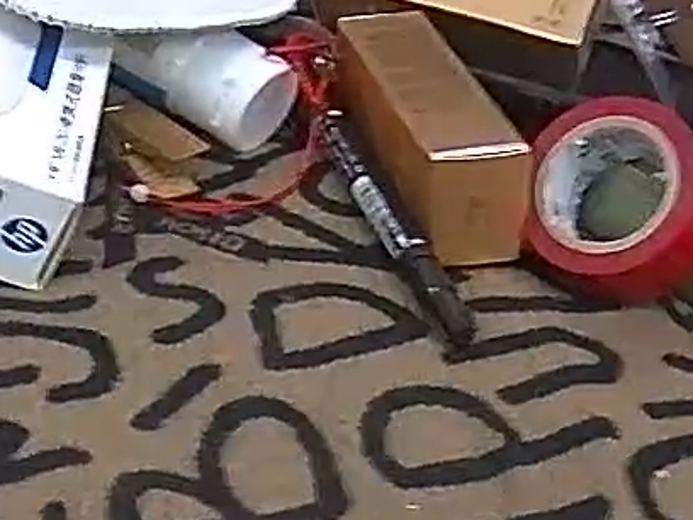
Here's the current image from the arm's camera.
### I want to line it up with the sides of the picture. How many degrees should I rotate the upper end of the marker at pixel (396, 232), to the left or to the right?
Turn it right by 33°

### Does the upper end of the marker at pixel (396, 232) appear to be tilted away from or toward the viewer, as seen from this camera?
Away

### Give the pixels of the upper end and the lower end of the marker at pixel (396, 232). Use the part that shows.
(320, 118) and (471, 348)

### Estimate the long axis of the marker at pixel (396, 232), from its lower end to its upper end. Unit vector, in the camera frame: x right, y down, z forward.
(-0.36, -0.60, 0.72)

